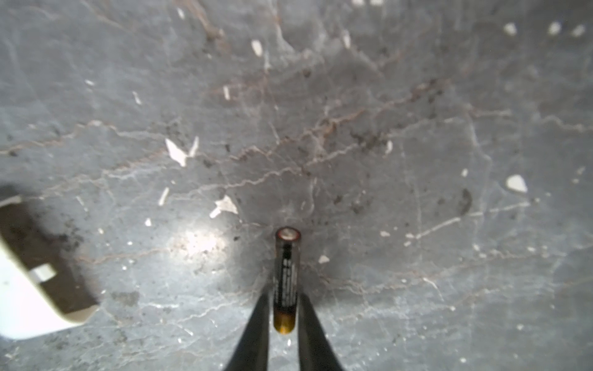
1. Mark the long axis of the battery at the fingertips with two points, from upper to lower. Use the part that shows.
(290, 226) and (281, 333)
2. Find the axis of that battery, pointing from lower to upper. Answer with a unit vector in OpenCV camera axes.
(0.08, -0.97, -0.21)
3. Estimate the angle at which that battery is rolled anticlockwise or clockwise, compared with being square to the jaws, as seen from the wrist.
clockwise by 4°
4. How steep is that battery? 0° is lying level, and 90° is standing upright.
7°
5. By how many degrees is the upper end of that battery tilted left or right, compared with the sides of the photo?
right by 5°
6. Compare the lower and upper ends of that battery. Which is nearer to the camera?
upper
